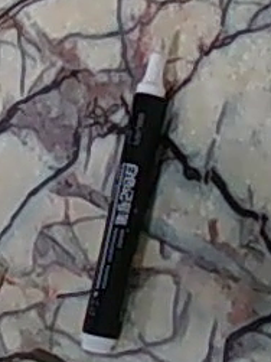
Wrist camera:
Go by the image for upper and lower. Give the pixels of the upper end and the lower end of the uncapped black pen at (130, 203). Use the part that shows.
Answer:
(160, 54) and (97, 351)
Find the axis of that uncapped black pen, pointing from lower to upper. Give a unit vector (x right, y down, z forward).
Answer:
x=0.20, y=-0.97, z=0.10
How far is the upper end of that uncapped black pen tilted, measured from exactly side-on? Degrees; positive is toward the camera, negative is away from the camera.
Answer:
-4
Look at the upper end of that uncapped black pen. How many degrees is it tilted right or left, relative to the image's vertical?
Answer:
12 deg right
